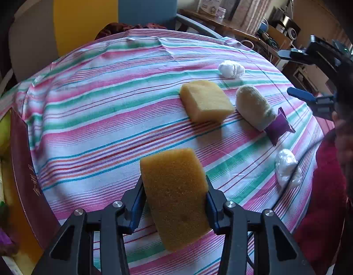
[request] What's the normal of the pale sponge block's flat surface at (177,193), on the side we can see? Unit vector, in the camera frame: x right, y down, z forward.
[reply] [0.08, -0.33, -0.94]
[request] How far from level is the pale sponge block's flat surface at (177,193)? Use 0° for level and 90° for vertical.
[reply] 12°
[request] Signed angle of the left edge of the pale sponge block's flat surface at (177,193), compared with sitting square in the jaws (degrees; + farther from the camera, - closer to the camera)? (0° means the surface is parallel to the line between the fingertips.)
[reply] -3
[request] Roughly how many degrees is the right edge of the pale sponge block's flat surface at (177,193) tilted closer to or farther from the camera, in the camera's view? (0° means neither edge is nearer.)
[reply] Farther by 5°
